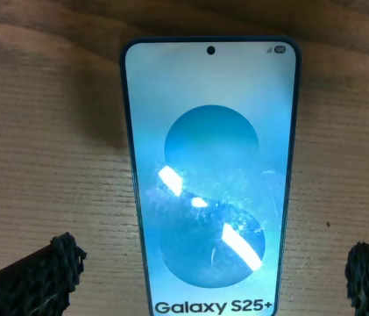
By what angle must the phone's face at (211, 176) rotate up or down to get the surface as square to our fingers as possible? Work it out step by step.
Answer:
Normal (right, down, forward): [-0.05, 0.35, -0.94]
Fingers: [0.09, -0.44, 0.89]
Result: Turn it 6 degrees down.
